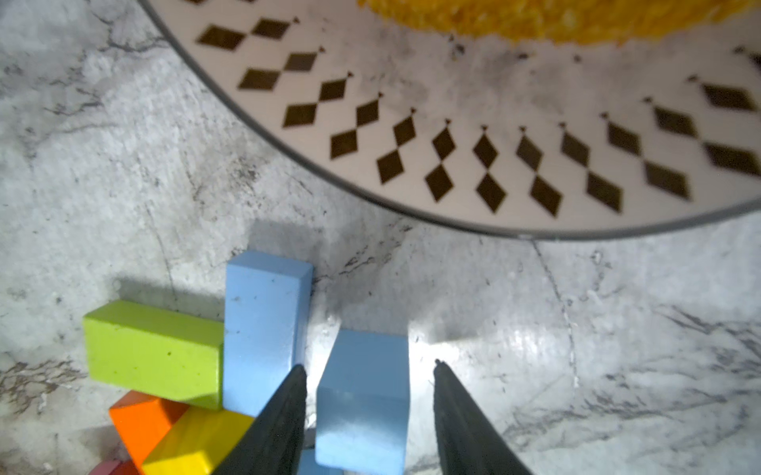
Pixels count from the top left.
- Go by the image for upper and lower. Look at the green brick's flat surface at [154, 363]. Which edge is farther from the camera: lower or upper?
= the lower edge
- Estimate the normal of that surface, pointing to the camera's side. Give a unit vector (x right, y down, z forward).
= (-0.07, 0.26, -0.96)
